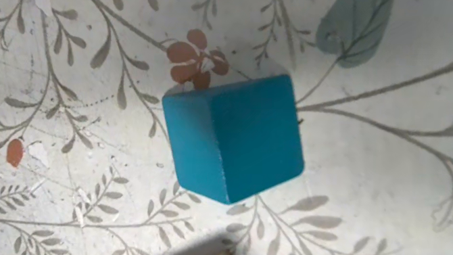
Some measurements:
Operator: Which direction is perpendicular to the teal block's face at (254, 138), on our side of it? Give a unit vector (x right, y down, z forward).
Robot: [0.55, 0.07, -0.83]
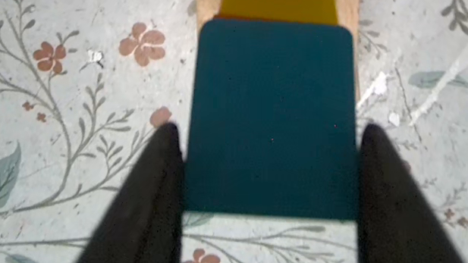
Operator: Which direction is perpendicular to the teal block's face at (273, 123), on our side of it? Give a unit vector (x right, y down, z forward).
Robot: [-0.05, -0.18, -0.98]
